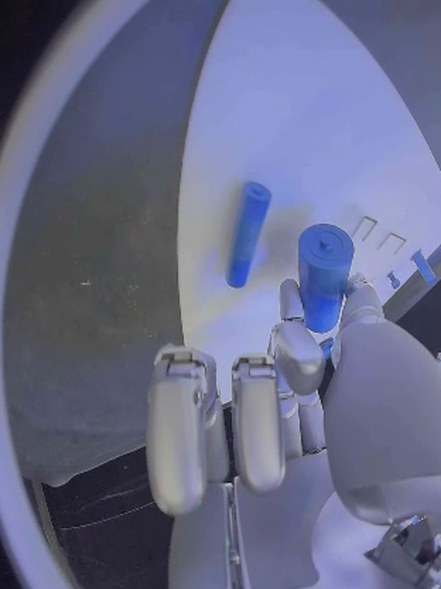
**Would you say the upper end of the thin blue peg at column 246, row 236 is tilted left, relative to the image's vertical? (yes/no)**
no

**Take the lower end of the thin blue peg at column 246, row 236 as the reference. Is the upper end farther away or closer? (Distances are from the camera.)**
closer

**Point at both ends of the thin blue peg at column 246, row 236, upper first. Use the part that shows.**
column 260, row 184 and column 235, row 288

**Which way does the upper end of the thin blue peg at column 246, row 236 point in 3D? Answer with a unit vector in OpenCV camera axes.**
(0.08, -0.65, -0.76)

